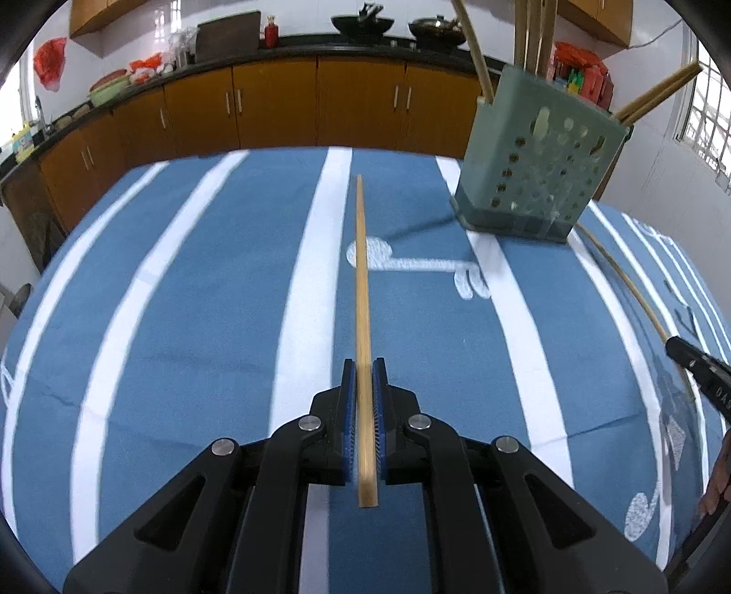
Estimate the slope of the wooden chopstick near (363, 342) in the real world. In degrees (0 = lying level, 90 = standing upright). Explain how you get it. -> Ends: lower (369, 507); upper (358, 175)
Axis, upper to lower (right, down, forward): (0.03, 0.70, -0.71)
Up: (0.08, -0.63, -0.77)
Result: 6 degrees.
